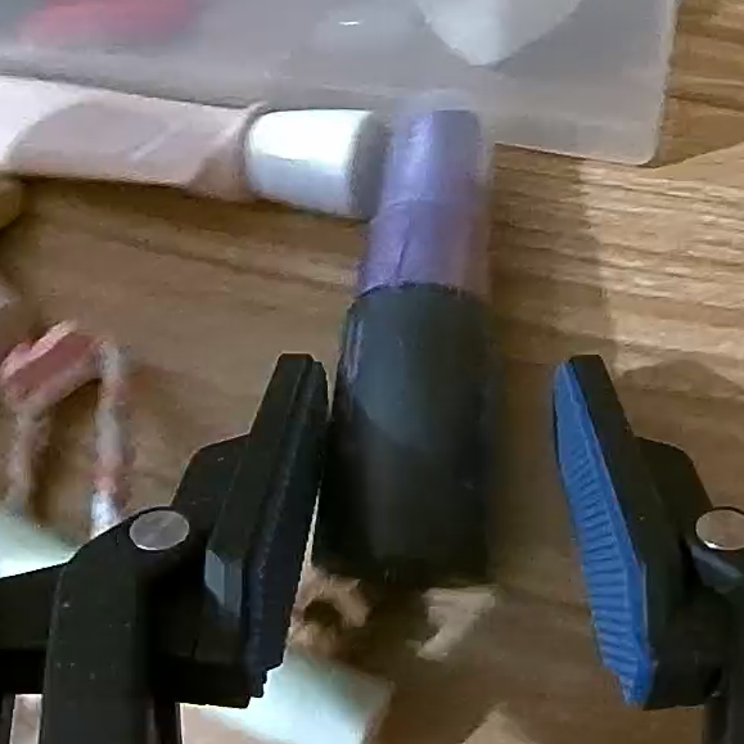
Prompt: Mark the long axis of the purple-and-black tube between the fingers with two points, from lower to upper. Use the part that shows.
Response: (x=399, y=586) and (x=442, y=107)

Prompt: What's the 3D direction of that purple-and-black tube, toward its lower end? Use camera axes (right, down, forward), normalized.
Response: (-0.11, 0.90, -0.41)

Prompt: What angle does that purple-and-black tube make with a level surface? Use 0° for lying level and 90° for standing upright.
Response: 3°.

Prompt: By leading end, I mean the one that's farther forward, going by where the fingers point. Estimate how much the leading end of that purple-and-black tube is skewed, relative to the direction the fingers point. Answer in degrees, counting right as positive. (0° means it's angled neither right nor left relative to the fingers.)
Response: 5

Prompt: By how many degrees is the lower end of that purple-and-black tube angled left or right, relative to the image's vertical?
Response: 5° left.

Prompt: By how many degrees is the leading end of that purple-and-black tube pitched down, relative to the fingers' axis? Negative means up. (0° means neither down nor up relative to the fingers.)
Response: -37

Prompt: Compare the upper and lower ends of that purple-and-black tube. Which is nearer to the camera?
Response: Lower.

